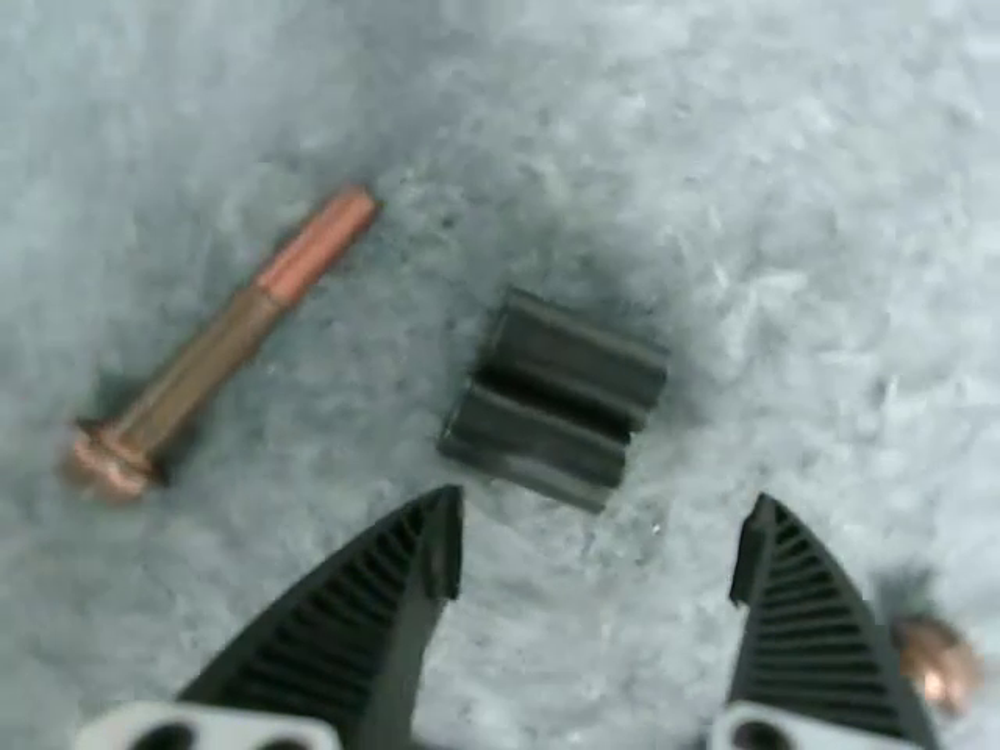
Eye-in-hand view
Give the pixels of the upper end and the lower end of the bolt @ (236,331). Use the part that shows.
(368,190) and (87,489)
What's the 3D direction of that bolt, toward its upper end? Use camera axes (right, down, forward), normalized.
[0.62, -0.76, 0.20]
